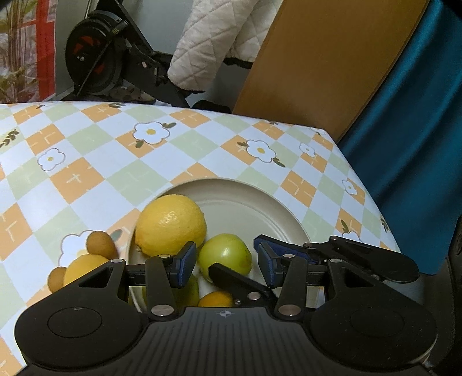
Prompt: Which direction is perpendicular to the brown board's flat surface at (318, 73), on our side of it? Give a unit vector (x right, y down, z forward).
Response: x=-0.23, y=0.69, z=-0.68

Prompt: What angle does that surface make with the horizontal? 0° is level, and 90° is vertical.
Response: 89 deg

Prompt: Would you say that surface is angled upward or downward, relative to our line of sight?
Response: down

